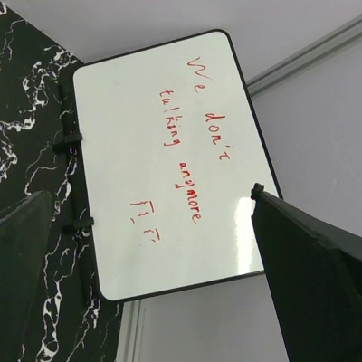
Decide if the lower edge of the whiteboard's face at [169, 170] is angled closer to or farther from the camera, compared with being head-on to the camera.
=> closer to the camera
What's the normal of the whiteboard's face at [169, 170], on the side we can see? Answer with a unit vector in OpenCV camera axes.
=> x=-0.10, y=-0.24, z=-0.96
